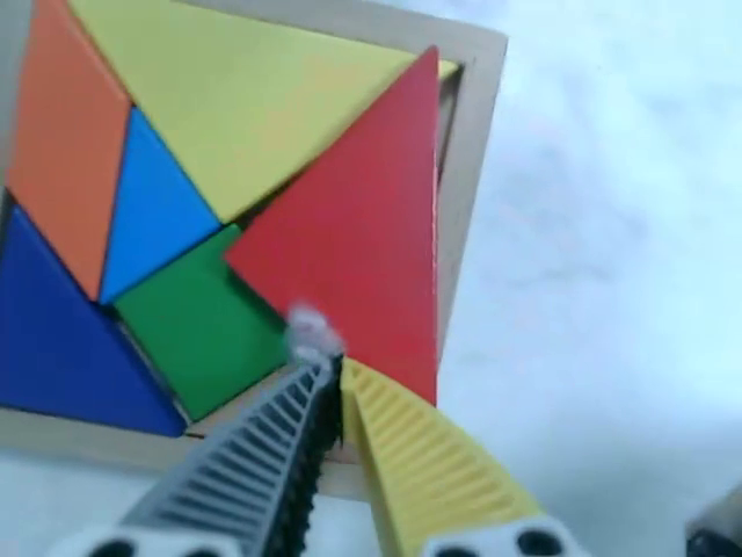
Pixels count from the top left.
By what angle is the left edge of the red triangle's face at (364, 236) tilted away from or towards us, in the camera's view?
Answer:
0 degrees
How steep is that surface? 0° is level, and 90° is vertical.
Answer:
6 degrees
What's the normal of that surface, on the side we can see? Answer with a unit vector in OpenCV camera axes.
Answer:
[0.00, 0.01, -1.00]
